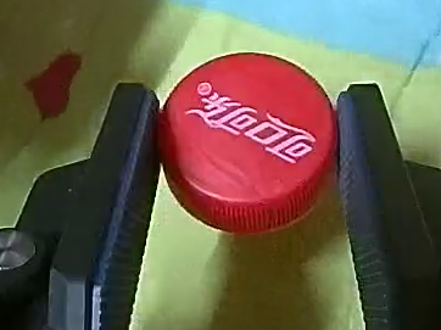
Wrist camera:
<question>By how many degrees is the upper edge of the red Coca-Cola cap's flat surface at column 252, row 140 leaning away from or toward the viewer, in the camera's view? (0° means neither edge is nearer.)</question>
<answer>Away from the viewer by 24°.</answer>
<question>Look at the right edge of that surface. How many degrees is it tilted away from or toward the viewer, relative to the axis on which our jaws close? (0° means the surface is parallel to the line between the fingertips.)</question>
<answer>Away from the viewer by 1°.</answer>
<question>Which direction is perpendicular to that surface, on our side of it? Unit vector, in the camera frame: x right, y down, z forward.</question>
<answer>x=-0.02, y=-0.38, z=-0.92</answer>
